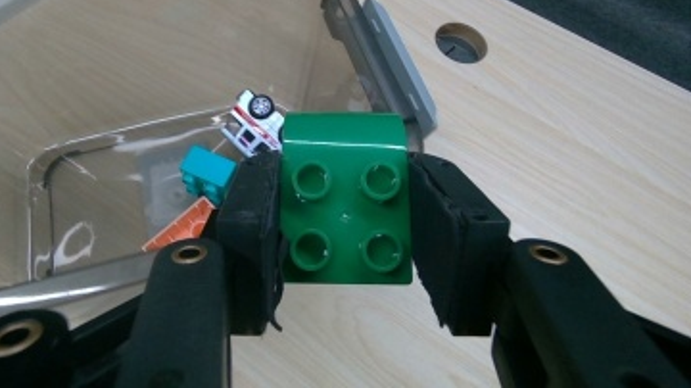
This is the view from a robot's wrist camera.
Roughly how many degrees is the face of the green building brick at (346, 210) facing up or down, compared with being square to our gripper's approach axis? 18 degrees up
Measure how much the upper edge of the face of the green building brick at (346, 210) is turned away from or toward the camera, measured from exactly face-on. 7 degrees toward the camera
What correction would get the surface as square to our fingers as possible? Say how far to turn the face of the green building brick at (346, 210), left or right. turn it 3 degrees right
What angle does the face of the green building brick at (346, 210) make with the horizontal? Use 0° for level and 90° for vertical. 28 degrees
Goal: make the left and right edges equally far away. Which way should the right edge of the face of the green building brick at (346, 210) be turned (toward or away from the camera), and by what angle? turn it 3 degrees toward the camera
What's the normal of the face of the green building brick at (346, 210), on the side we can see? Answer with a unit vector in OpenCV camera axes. [0.04, 0.09, -1.00]
